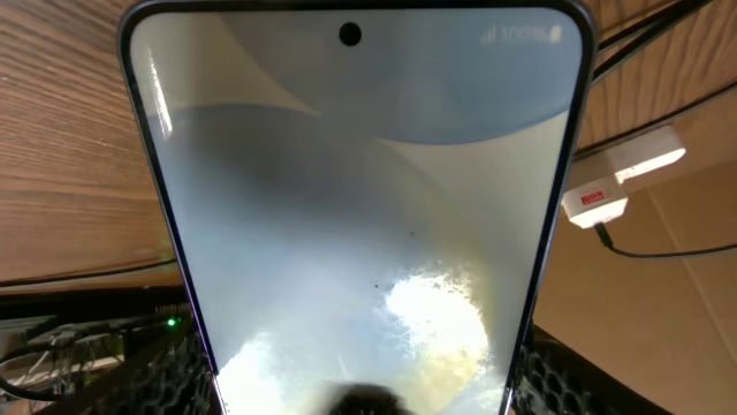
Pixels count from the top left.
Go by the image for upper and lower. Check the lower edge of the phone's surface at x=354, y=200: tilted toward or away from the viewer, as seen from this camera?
Away.

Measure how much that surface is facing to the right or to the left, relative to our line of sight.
4 degrees left.

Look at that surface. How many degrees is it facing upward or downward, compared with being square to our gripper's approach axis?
1 degree down.

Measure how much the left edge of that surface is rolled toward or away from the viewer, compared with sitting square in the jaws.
1 degree away.

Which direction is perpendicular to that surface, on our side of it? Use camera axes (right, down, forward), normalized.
x=-0.03, y=0.45, z=-0.89

